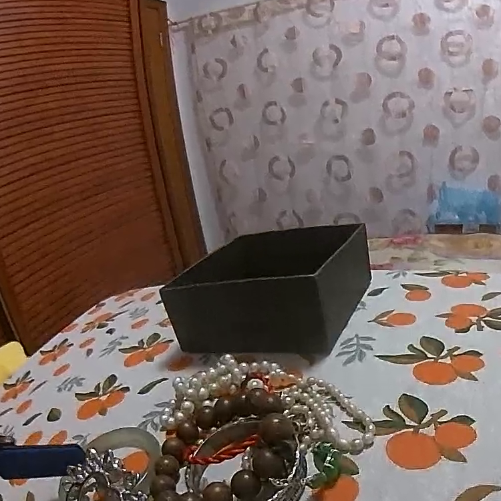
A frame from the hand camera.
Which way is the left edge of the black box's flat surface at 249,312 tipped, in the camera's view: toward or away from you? away
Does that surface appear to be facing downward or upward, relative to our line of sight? down
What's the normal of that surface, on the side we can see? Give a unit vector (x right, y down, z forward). x=-0.44, y=0.35, z=-0.83
